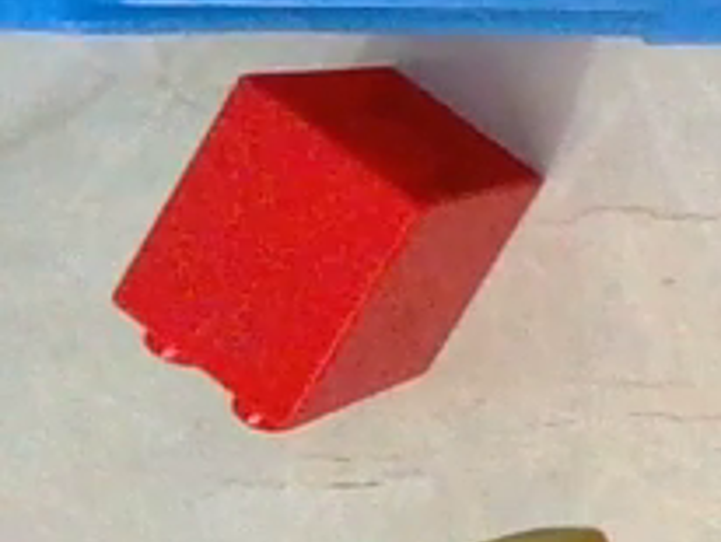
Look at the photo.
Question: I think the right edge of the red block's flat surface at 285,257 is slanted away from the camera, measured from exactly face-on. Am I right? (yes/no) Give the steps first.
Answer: Normal (right, down, forward): (-0.59, 0.16, -0.79)
Result: No

